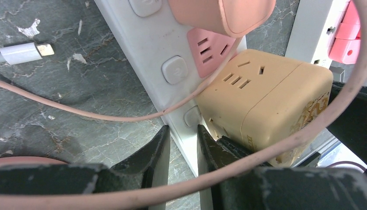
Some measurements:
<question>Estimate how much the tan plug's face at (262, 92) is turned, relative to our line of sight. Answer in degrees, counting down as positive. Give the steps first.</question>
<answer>Normal (right, down, forward): x=-0.41, y=-0.66, z=-0.63
Result: -45</answer>
